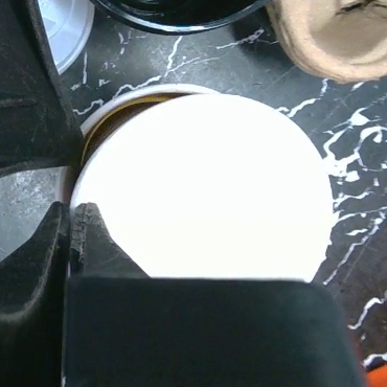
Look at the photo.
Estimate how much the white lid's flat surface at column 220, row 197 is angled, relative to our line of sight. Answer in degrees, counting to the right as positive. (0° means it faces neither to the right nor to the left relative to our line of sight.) 24
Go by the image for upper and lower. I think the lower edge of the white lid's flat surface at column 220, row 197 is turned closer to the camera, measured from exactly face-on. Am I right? Nope
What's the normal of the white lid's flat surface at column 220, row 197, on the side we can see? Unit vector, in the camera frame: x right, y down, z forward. (0.34, 0.25, -0.91)
